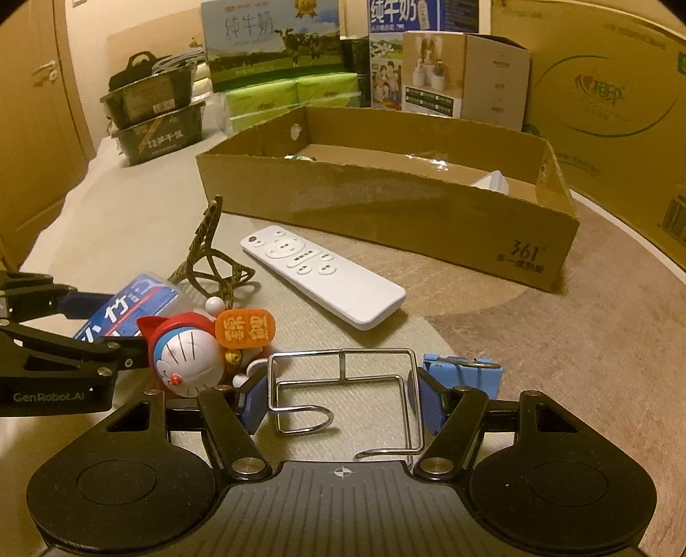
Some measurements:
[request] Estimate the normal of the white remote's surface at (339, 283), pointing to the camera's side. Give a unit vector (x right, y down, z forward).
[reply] [-0.13, -0.76, -0.63]
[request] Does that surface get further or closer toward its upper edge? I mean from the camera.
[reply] Further
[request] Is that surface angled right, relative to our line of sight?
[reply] No
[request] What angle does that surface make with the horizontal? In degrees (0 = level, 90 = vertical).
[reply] 6°
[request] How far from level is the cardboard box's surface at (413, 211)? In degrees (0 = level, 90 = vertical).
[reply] 89°
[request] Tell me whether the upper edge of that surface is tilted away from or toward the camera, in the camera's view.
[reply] Toward the camera
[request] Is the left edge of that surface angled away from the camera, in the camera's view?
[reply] Yes
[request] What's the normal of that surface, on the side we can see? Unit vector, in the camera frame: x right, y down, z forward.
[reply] [-0.42, 0.63, -0.65]
